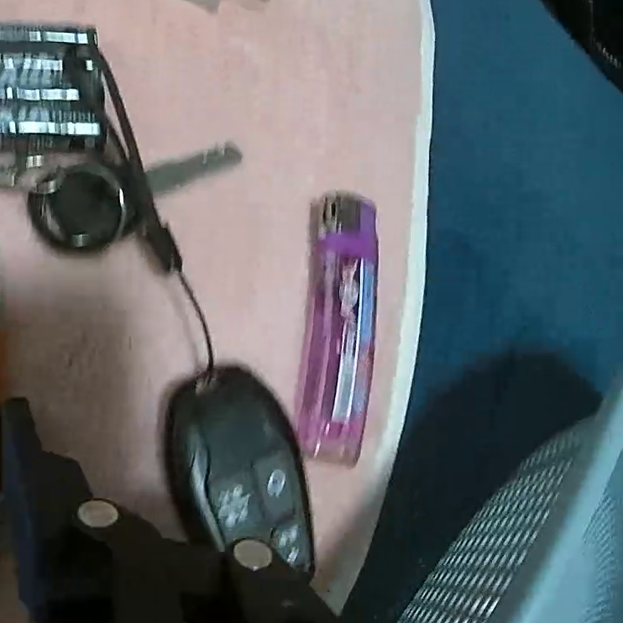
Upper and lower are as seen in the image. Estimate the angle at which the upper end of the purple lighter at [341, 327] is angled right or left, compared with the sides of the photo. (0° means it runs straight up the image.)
5 deg right
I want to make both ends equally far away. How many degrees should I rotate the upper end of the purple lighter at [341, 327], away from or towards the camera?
turn it 18 deg towards the camera
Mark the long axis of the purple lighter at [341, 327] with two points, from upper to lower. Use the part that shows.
[344, 191] and [321, 462]
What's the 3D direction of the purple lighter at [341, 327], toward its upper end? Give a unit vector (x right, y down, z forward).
(0.09, -0.95, 0.31)
